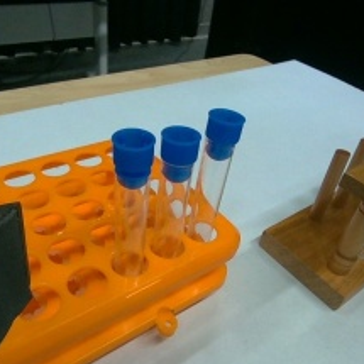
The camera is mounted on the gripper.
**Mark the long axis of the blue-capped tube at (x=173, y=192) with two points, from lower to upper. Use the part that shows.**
(x=165, y=258) and (x=181, y=125)

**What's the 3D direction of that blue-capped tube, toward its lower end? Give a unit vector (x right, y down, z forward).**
x=-0.11, y=0.77, z=0.63

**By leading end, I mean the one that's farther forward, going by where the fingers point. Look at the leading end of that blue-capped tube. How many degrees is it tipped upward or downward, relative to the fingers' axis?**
downward by 65°

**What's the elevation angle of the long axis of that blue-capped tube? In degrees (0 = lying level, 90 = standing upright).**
87°

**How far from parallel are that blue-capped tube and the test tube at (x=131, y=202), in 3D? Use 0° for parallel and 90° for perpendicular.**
1°

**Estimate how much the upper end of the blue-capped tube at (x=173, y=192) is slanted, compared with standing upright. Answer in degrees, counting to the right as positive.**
-1

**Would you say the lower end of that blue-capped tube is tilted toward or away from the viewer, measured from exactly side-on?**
away from the viewer

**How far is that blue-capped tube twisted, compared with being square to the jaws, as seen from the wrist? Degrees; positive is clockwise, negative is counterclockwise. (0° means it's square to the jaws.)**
6

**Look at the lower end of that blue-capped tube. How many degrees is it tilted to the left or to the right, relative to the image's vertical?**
to the left by 7°

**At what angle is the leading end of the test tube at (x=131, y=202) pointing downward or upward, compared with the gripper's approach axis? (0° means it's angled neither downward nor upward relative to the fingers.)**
downward by 66°

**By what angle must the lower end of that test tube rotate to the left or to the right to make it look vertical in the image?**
turn it to the right by 2°

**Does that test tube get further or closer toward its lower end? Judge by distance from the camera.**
further

